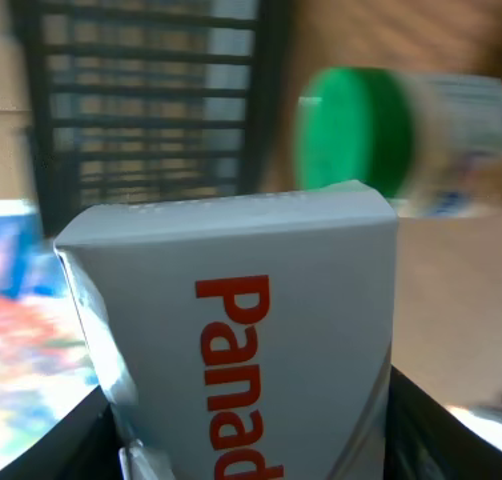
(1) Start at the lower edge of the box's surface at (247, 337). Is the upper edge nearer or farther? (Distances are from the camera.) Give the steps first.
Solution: Normal (right, down, forward): [0.07, 0.30, -0.95]
Result: Nearer.
